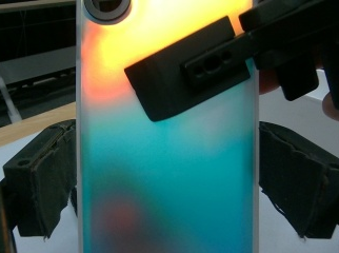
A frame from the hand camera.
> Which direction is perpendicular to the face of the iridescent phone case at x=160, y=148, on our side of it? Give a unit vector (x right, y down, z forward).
(0.12, -0.07, -0.99)
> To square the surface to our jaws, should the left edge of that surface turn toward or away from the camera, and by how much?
0°
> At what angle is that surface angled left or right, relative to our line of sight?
right by 4°
